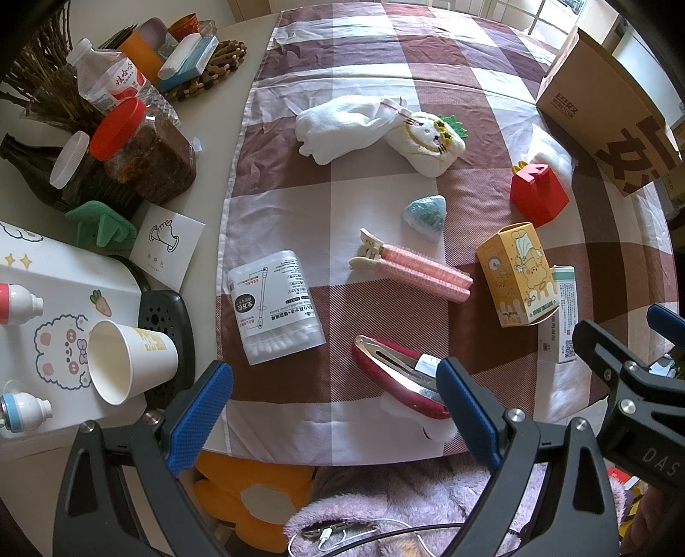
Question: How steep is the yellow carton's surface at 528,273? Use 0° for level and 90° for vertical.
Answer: 0°

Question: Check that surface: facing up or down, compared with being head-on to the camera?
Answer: up

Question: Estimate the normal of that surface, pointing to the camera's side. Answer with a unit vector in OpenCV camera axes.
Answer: x=-0.04, y=-0.15, z=-0.99

